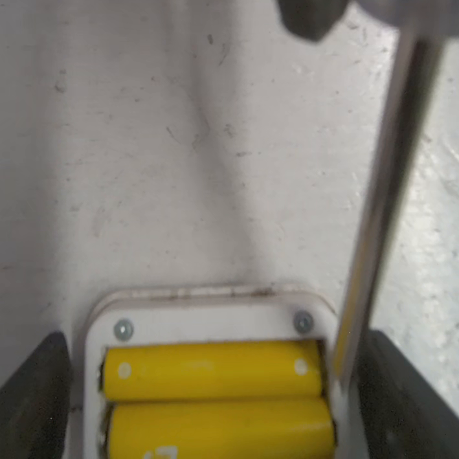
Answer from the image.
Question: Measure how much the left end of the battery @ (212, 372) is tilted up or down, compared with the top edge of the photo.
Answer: down by 1°

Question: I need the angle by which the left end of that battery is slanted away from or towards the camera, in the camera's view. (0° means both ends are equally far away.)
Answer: towards by 2°

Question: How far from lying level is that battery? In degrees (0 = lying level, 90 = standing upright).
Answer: 2°

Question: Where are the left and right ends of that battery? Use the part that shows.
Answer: (102, 375) and (322, 369)

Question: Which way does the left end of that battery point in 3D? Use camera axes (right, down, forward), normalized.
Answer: x=-1.00, y=0.03, z=-0.07

